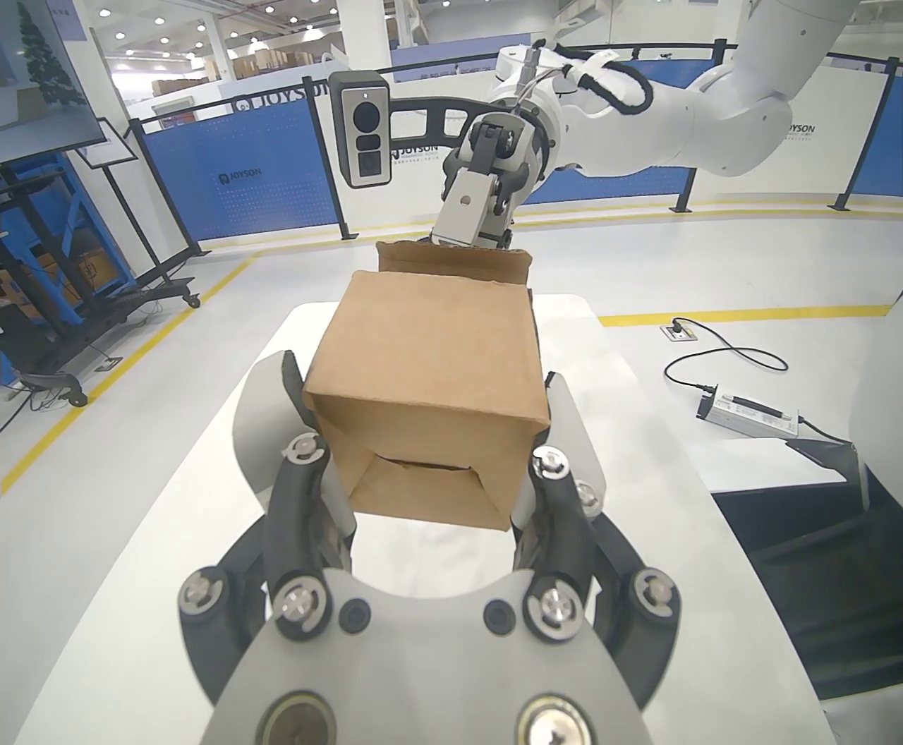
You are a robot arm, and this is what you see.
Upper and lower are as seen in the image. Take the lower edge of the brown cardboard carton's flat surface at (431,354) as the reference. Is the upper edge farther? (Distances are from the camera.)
yep

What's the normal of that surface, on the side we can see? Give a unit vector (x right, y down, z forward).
(0.07, -0.66, -0.75)

